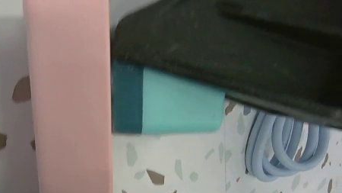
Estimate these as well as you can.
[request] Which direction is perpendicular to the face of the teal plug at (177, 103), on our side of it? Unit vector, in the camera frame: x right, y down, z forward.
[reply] x=0.32, y=0.03, z=-0.95
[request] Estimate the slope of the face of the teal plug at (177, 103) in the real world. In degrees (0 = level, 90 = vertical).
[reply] 28 deg
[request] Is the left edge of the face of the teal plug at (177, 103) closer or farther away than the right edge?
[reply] Closer
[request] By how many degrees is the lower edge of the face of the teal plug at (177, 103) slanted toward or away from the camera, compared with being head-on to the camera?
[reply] Away from the camera by 3 deg
